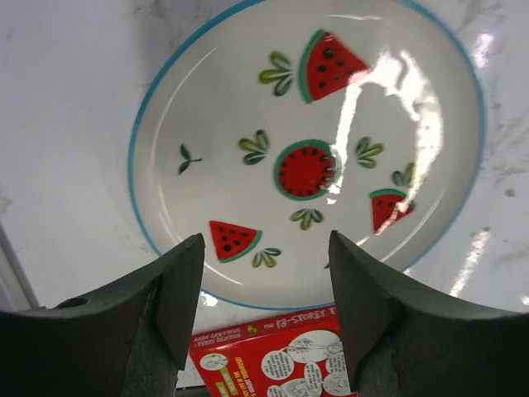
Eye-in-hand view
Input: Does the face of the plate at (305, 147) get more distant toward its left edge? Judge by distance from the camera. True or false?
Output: False.
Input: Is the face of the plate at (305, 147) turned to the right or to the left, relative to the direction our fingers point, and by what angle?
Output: Right by 8°.
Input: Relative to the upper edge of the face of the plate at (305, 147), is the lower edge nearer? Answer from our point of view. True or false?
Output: False.
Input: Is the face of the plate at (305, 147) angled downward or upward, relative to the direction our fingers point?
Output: Up.
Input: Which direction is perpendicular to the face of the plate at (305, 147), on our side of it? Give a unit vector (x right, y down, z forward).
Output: (0.13, 0.52, -0.84)
